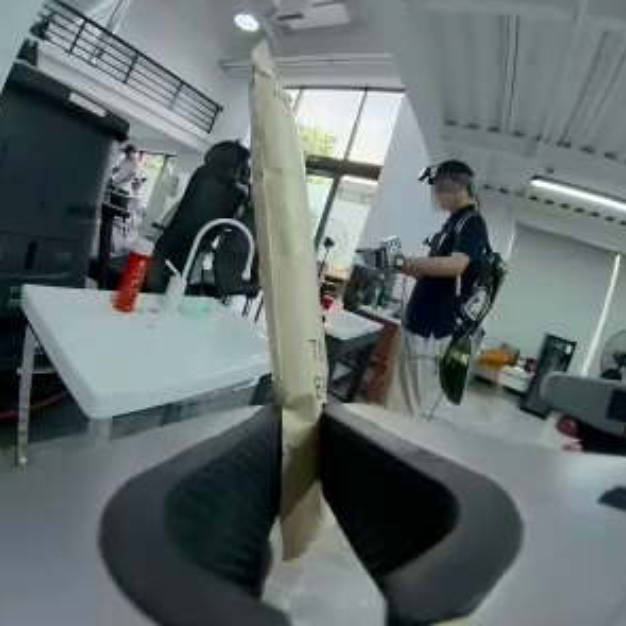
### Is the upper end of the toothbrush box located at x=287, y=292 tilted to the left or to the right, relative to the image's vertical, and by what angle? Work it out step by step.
Ends: upper x=265, y=41; lower x=316, y=557
Result: left by 6 deg

